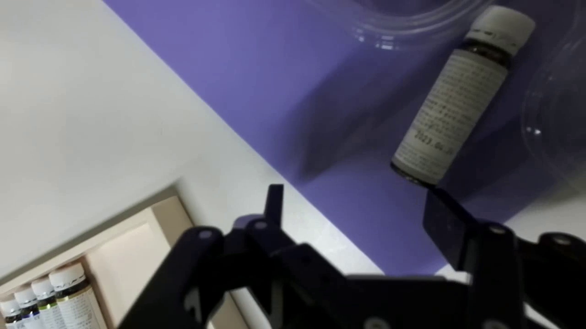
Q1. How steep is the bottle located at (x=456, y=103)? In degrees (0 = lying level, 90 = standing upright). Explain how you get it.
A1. Ends: upper (x=515, y=10); lower (x=408, y=179)
Axis, lower to upper (right, down, forward): [0.45, -0.86, -0.26]
Up: [-0.31, 0.20, -0.93]
Result: 4 degrees.

